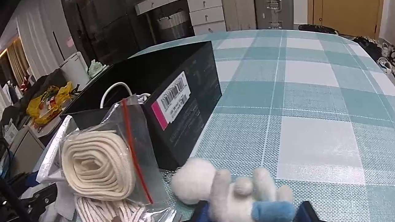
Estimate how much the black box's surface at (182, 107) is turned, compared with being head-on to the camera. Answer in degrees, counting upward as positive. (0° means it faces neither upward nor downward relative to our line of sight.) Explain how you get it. Normal (right, down, forward): (0.88, 0.02, -0.47)
Result: -1
